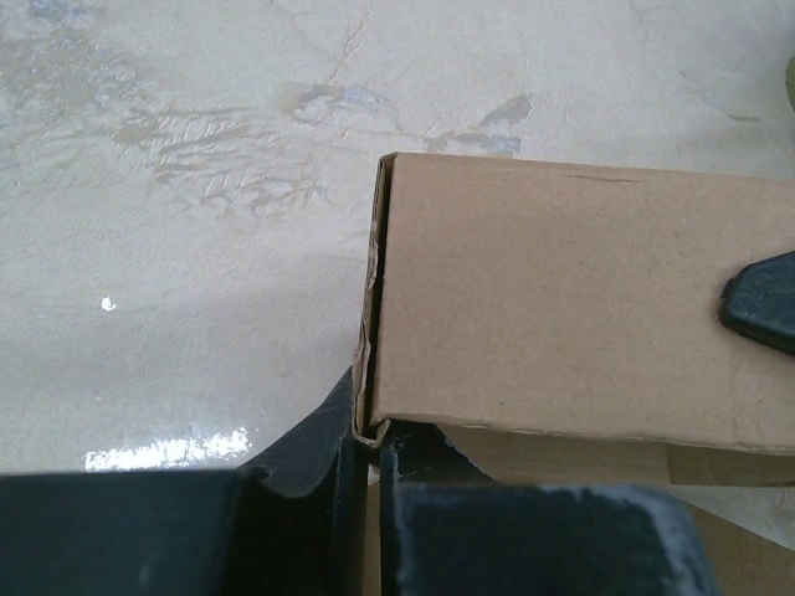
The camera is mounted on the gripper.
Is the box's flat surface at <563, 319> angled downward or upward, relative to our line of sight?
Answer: Up.
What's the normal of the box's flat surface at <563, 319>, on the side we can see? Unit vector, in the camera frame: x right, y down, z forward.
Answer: x=-0.01, y=-0.37, z=-0.93
